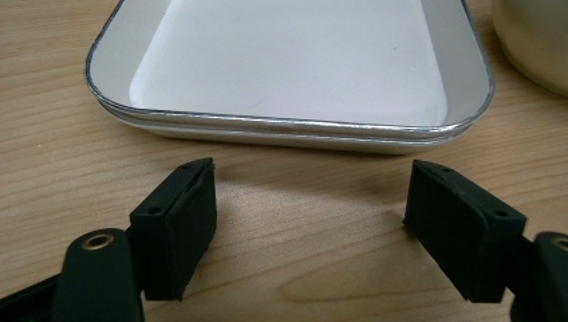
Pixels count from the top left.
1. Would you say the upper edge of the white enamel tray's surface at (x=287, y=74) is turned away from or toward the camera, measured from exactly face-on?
Away
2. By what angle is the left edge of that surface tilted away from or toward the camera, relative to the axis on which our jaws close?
0°
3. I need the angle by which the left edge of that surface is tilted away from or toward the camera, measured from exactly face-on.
Toward by 1°
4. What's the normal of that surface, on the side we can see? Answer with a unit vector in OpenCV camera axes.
[0.01, -0.48, -0.88]
